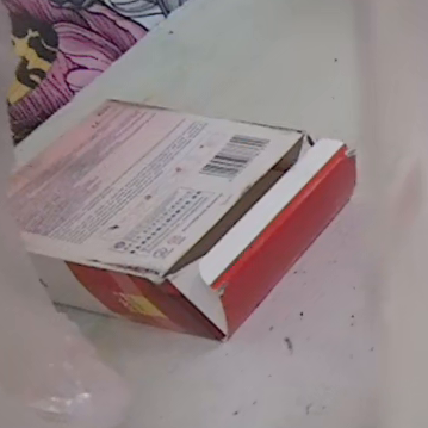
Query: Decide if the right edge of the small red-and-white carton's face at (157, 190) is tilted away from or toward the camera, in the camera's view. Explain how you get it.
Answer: Normal (right, down, forward): (-0.43, -0.73, -0.54)
Result: Toward.
